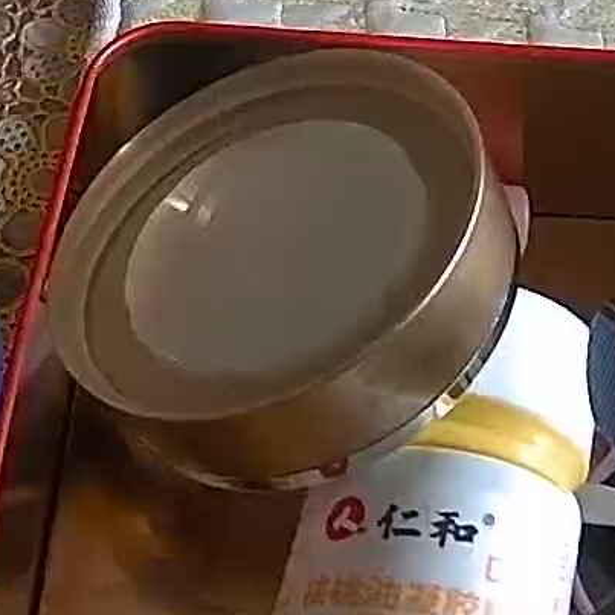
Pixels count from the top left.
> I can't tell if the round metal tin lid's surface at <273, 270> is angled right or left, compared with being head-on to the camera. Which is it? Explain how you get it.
Normal (right, down, forward): [-0.33, -0.61, -0.72]
Result: left
